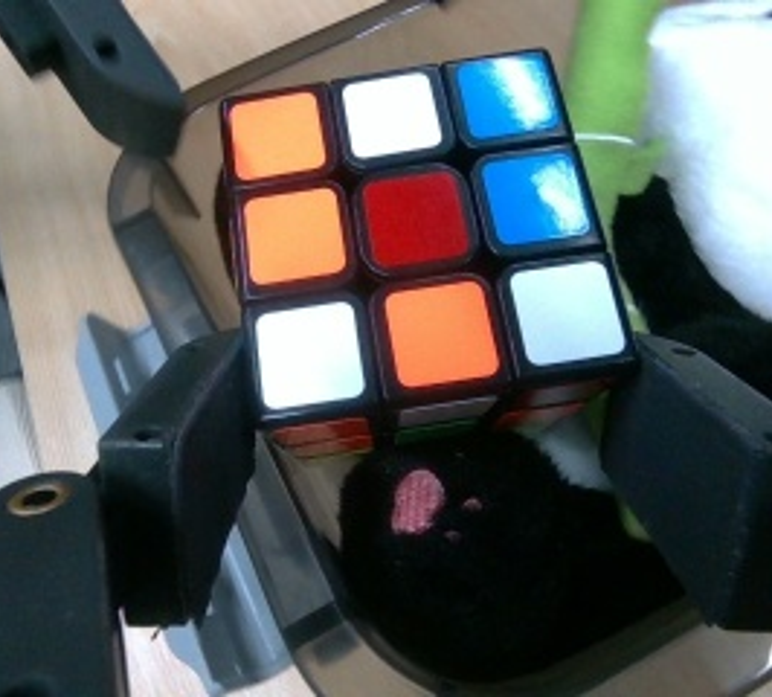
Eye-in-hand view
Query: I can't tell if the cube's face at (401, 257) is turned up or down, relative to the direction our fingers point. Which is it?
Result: Up.
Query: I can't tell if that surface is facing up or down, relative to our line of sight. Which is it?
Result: Up.
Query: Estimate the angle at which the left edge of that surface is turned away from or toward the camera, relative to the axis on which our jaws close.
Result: Away from the camera by 1°.
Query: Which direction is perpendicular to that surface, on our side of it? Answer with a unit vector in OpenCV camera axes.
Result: x=0.02, y=-0.16, z=-0.99
